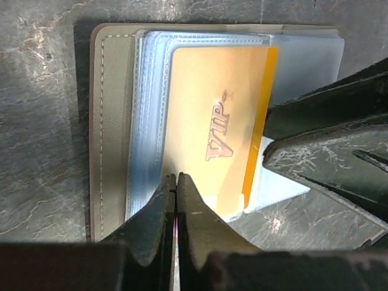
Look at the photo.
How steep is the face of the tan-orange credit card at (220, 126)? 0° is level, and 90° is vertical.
5 degrees.

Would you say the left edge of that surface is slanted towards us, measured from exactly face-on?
Yes.

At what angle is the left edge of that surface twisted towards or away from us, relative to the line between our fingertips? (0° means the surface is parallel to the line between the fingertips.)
Towards by 32 degrees.

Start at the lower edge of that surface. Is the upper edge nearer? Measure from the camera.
Yes.

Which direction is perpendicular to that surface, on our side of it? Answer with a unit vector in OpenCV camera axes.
(0.57, 0.39, -0.73)

